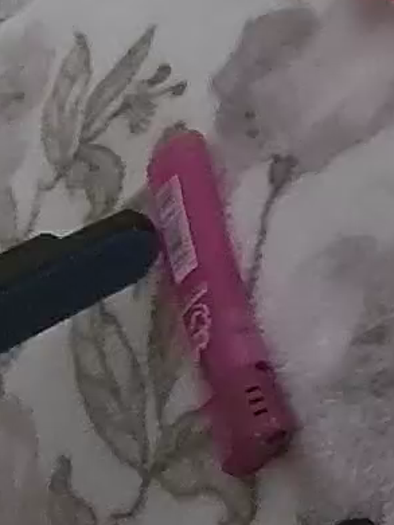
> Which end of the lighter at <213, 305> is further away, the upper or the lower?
Upper
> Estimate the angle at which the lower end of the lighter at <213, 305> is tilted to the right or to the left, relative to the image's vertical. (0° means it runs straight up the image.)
17 deg right
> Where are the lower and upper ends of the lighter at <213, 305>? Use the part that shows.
<272, 470> and <170, 135>
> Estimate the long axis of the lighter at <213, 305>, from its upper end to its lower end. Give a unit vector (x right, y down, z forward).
x=0.23, y=0.79, z=-0.57
